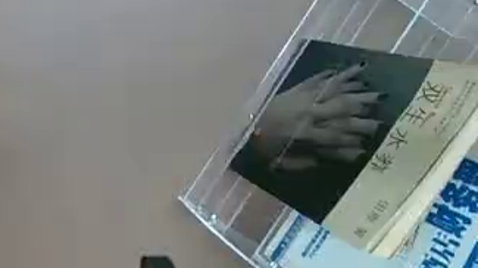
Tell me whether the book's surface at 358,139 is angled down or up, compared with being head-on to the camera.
up
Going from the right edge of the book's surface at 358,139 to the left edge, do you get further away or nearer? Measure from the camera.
further away
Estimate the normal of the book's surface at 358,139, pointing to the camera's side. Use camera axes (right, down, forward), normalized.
(-0.70, -0.47, -0.54)
